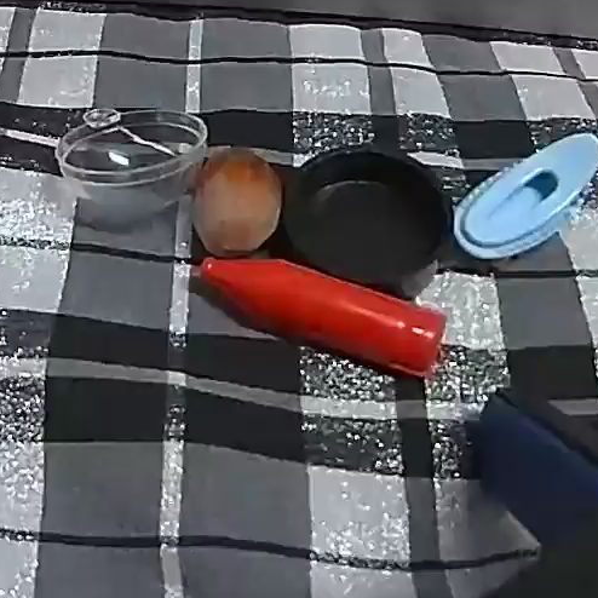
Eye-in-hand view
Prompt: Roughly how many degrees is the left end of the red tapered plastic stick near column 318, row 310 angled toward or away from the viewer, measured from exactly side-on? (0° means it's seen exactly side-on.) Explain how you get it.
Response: Ends: left column 198, row 269; right column 439, row 351
Axis, right to left (right, down, forward): [-0.94, -0.32, 0.09]
Result: 4 degrees away.

